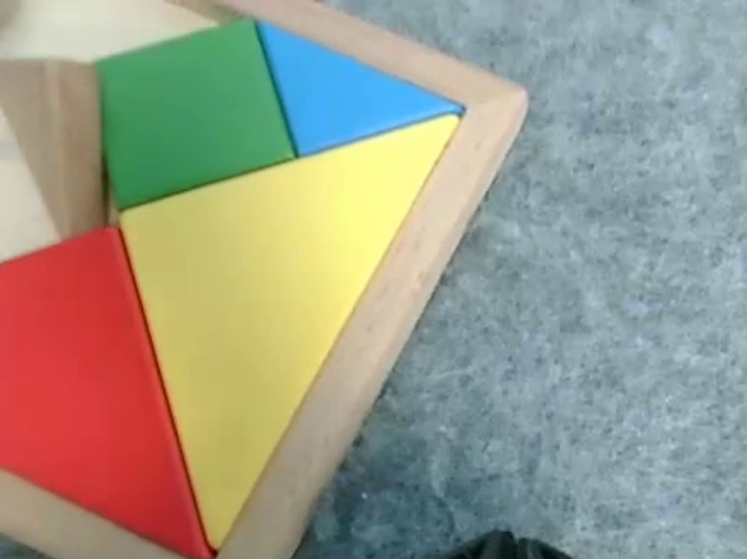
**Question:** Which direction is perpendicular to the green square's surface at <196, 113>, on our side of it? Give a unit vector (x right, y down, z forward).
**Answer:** x=-0.19, y=-0.41, z=-0.89

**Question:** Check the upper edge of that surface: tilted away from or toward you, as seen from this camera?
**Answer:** Away

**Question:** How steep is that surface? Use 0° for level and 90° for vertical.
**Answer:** 0°

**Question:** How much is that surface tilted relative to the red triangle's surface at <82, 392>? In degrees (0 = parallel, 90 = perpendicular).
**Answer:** 1°

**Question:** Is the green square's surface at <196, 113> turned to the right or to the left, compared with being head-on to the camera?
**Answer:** Left

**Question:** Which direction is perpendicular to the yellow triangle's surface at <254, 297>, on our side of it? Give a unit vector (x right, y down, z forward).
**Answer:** x=-0.16, y=-0.39, z=-0.91

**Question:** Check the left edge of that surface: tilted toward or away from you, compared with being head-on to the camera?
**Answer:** Away

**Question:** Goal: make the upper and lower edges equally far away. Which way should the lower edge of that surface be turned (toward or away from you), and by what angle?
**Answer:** Turn it away from me by 22°

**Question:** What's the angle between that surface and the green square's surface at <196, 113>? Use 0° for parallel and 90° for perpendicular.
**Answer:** 2°

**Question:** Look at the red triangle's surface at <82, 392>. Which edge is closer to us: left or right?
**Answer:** Right

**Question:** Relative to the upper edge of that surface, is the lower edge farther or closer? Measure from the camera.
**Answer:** Closer

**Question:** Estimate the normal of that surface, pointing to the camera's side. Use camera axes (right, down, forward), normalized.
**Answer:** x=-0.19, y=-0.39, z=-0.90

